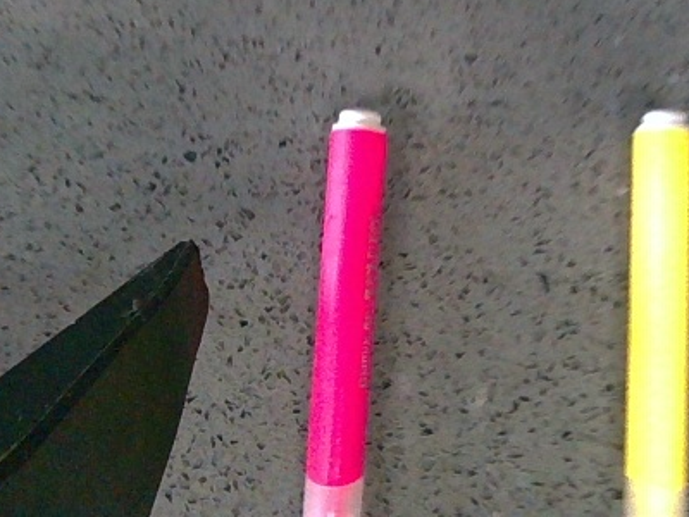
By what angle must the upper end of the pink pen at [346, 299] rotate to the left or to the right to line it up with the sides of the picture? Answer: turn it 4° left
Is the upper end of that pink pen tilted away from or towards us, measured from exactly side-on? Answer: towards
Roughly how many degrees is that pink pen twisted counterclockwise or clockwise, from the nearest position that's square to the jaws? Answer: 3° CW
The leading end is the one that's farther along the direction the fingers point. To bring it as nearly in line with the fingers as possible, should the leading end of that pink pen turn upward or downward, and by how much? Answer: turn it 53° down
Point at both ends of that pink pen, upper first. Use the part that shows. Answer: [358, 110] and [332, 516]
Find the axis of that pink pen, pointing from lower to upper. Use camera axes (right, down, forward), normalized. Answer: x=0.05, y=-0.99, z=-0.10
